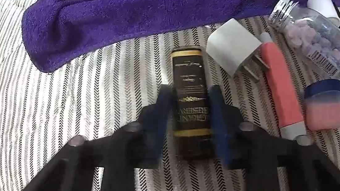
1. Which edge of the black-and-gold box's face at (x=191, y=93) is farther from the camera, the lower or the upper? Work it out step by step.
Normal (right, down, forward): (-0.11, -0.32, -0.94)
Result: upper
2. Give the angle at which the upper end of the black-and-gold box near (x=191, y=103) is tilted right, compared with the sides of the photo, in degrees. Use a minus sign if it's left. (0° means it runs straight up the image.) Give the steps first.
Ends: upper (x=187, y=45); lower (x=195, y=160)
Result: -4
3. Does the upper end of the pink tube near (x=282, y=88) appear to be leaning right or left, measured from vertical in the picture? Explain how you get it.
Ends: upper (x=267, y=41); lower (x=294, y=136)
Result: left
